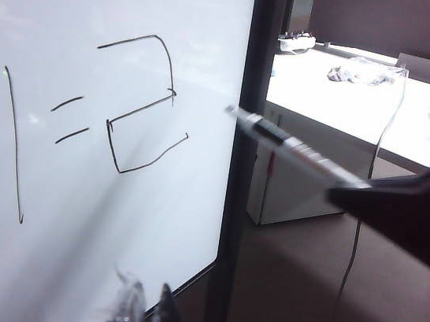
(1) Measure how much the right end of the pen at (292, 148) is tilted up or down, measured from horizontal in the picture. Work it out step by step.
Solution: Ends: right (364, 194); left (227, 107)
Result: down by 32°
